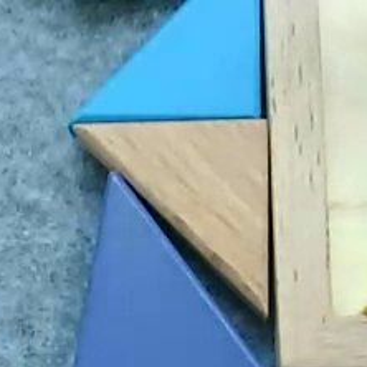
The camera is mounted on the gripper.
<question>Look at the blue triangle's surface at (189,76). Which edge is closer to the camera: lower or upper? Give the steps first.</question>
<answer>Normal (right, down, forward): (-0.05, -0.36, -0.93)
Result: Lower</answer>
